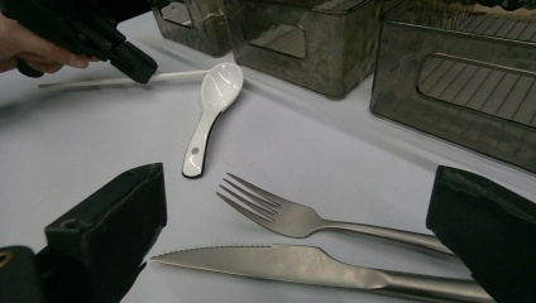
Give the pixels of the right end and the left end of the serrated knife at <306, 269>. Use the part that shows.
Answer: <492, 295> and <154, 247>
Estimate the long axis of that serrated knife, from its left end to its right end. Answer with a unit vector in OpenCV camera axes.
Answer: [0.97, 0.03, -0.26]
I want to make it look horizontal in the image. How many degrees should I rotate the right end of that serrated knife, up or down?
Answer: Turn it 8 degrees up.
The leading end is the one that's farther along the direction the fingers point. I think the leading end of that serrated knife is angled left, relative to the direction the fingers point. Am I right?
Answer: Yes.
